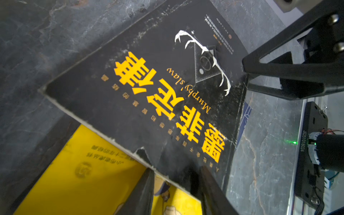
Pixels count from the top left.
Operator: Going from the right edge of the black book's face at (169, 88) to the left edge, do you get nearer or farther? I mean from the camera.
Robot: nearer
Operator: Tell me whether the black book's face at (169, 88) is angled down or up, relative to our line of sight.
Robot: up
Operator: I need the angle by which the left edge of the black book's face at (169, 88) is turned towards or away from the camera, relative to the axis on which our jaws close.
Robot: towards by 28°
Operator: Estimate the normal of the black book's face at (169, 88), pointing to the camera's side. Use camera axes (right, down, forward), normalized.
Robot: [0.47, -0.28, -0.84]
